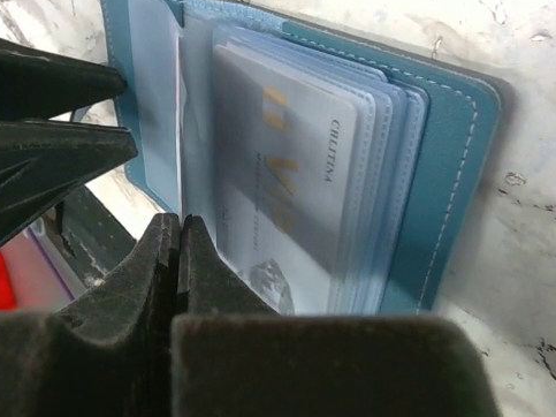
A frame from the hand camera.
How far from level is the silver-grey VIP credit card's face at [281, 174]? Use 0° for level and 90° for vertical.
4 degrees
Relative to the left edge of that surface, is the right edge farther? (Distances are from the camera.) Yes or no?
no
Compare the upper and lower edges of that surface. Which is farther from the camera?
lower
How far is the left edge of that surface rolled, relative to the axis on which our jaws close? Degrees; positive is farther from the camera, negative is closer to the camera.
54
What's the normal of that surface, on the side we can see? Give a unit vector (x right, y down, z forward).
[-0.73, 0.41, -0.55]
